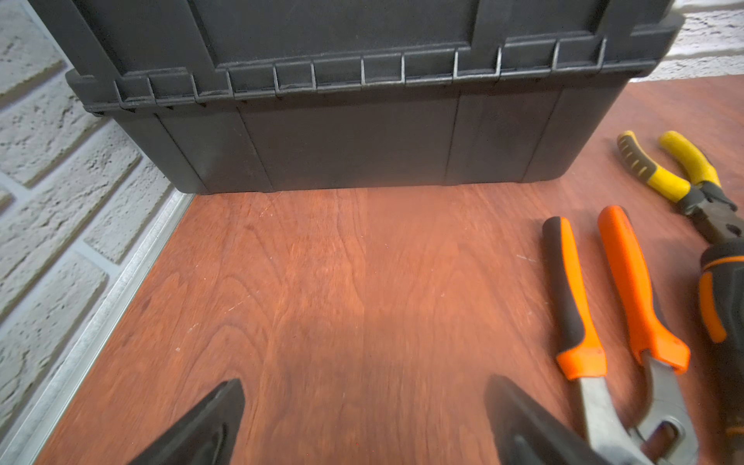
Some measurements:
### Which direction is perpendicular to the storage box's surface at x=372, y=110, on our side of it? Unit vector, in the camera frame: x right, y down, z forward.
(-0.04, 0.84, -0.53)

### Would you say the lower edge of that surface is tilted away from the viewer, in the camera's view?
yes

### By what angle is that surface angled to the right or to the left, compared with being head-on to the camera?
to the left by 3°

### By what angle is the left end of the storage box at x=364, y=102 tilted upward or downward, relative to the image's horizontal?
0°

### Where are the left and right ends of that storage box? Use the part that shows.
x=73, y=104 and x=648, y=101

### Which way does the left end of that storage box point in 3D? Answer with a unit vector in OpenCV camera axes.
(-1.00, -0.03, 0.05)

